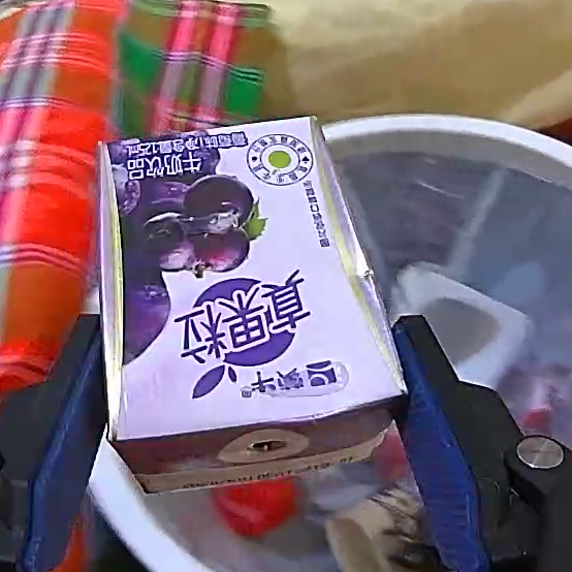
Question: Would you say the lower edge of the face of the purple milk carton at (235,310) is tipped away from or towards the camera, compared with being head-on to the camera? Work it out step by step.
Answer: Normal (right, down, forward): x=0.03, y=-0.52, z=-0.85
Result: Towards

